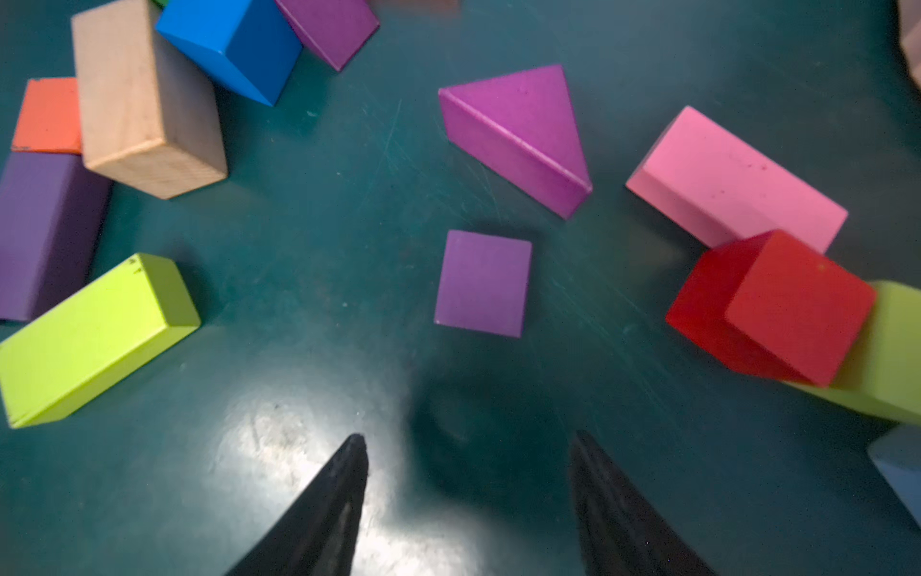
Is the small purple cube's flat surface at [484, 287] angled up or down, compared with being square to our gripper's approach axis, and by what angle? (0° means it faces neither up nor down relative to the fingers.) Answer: Up by 37°
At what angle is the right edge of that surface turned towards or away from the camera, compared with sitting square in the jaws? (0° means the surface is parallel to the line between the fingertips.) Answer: Towards the camera by 3°
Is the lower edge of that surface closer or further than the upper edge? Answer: Closer
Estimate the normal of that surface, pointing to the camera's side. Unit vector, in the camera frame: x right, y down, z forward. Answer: x=-0.06, y=-0.14, z=-0.99
